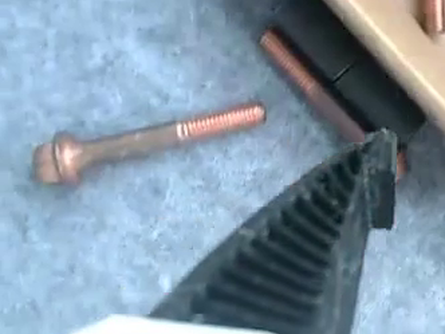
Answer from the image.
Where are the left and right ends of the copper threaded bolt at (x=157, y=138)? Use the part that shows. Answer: (x=32, y=167) and (x=265, y=112)
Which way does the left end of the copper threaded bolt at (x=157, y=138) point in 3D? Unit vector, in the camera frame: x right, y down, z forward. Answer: x=-0.97, y=0.22, z=0.09
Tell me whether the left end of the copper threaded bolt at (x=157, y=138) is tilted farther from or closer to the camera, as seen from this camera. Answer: Farther.
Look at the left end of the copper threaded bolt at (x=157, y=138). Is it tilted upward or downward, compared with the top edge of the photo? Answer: Down.
